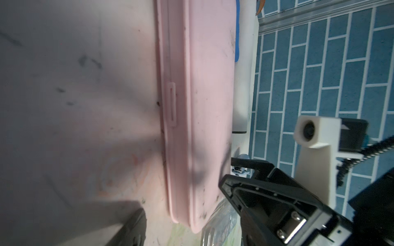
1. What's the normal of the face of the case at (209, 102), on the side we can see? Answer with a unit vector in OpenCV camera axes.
x=0.86, y=0.06, z=-0.51
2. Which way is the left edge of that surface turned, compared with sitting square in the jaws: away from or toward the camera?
toward
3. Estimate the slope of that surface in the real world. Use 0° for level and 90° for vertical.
2 degrees
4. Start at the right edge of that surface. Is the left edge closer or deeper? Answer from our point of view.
closer
